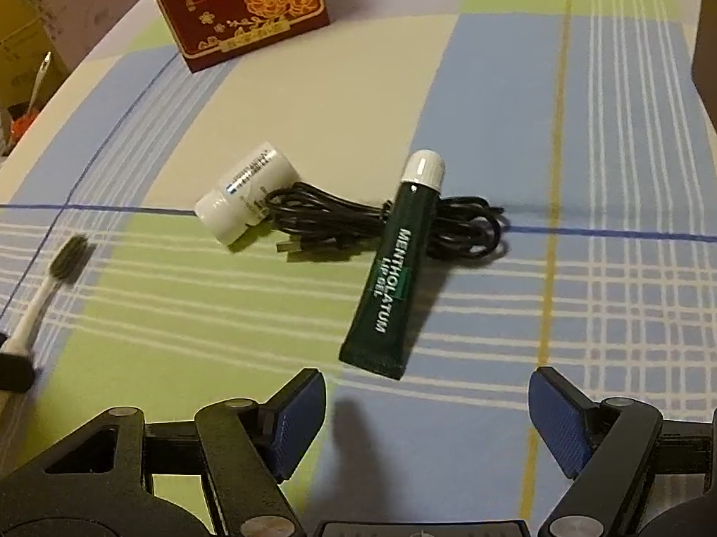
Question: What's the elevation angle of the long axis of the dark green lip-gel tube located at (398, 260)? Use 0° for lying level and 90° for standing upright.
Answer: 23 degrees

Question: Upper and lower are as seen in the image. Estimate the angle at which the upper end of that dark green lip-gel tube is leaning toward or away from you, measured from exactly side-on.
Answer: away from me by 7 degrees

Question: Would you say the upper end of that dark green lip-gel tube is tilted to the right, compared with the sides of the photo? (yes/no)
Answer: yes

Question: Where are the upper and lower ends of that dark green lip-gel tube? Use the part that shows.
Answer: (428, 149) and (369, 371)

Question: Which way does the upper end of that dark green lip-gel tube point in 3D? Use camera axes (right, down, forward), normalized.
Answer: (0.26, -0.96, 0.09)

